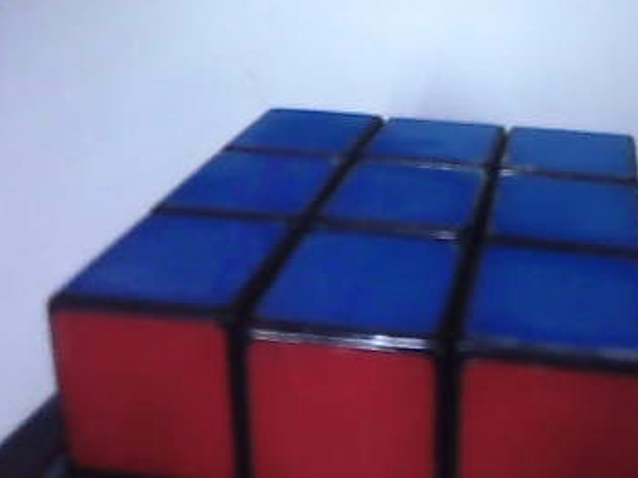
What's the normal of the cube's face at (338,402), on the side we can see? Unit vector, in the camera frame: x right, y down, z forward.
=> x=-0.28, y=0.47, z=-0.84
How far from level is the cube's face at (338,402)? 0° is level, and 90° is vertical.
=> 49°
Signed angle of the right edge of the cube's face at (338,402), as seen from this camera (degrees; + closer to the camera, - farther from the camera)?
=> 18
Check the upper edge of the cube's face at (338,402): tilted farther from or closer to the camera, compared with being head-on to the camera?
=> closer
